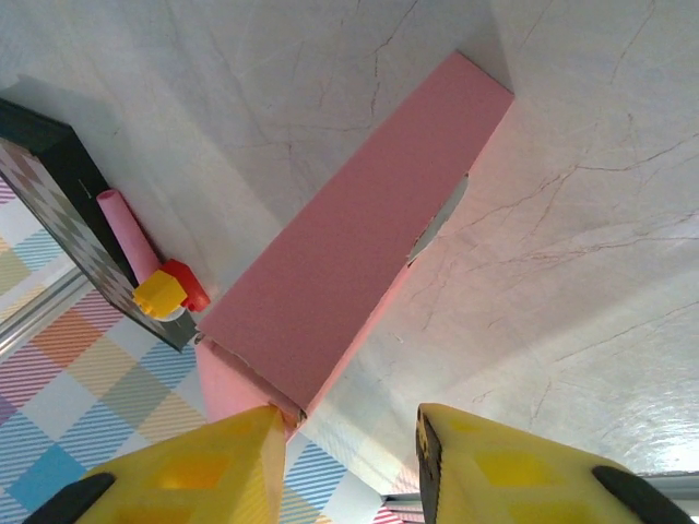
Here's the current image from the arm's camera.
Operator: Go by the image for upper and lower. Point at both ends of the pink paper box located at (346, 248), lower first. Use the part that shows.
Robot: (217, 421) and (480, 70)
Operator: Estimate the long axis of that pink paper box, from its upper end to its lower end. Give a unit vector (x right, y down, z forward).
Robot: (-0.52, 0.71, -0.48)
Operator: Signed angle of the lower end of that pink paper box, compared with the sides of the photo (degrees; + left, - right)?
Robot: 37
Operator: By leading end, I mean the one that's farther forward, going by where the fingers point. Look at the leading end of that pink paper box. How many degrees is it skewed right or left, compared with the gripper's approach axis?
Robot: right by 36°
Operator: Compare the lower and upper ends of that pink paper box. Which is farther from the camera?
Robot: upper
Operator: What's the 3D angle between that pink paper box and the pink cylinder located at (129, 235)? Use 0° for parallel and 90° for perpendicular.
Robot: 79°
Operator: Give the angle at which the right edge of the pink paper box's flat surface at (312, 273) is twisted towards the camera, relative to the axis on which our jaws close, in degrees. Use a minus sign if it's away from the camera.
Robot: -9
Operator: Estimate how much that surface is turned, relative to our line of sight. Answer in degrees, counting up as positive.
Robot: 26
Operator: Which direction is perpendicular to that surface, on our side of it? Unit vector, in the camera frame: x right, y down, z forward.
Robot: (0.16, -0.46, -0.87)
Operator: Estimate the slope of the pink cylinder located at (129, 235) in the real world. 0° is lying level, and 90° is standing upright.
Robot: 7°
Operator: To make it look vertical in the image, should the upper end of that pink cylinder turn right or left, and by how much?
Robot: turn it right by 28°
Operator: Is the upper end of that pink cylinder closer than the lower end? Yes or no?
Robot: yes
